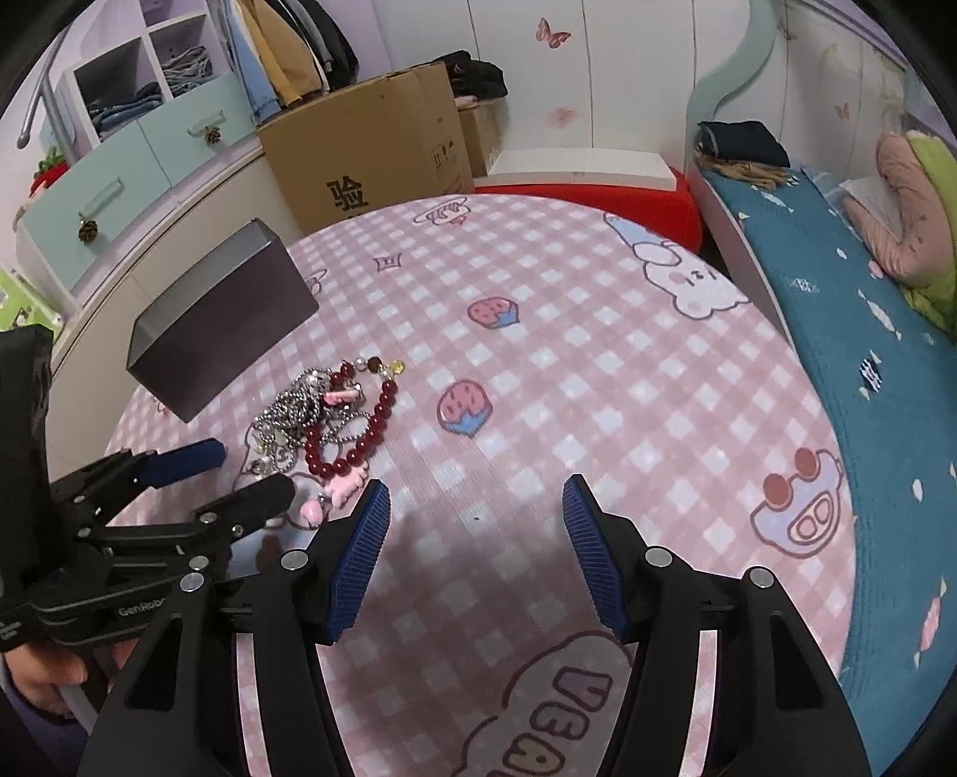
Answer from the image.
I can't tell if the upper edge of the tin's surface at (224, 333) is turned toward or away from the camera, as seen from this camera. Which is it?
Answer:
toward the camera
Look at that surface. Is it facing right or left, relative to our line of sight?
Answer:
right
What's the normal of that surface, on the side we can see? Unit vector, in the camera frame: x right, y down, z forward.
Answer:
(0.66, 0.52, -0.54)
